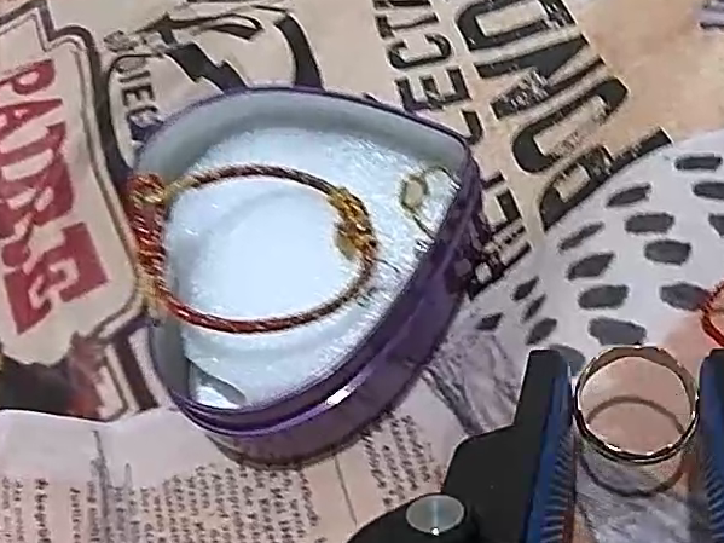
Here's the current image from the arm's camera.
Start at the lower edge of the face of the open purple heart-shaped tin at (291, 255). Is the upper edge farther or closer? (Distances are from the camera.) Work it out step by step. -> Normal (right, down, forward): x=-0.24, y=-0.52, z=-0.82
Result: Farther
